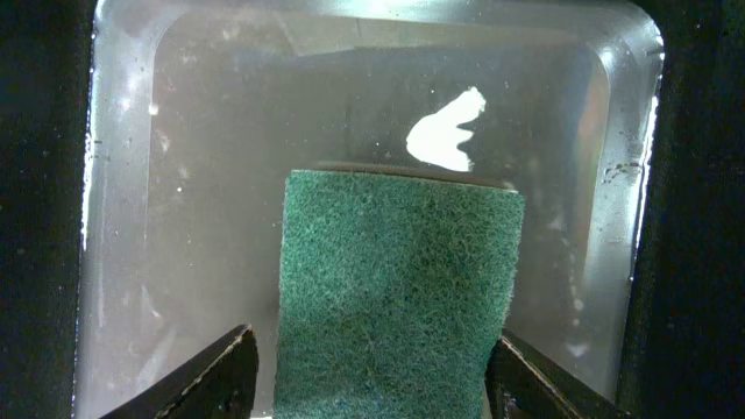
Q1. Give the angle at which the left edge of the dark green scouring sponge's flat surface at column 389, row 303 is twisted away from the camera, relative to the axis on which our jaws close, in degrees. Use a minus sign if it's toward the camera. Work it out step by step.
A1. Normal (right, down, forward): x=-0.07, y=0.06, z=-1.00
Line between the fingertips: x=1.00, y=0.01, z=0.00
Result: 4

